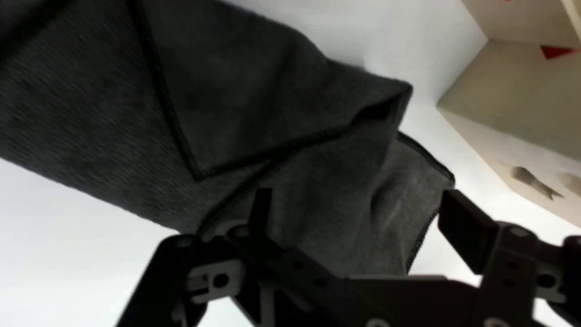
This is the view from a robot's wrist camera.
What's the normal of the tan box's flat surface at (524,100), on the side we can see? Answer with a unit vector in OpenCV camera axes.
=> [-0.80, -0.38, -0.47]
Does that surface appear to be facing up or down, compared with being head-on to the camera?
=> Up
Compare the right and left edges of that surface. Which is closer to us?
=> Right
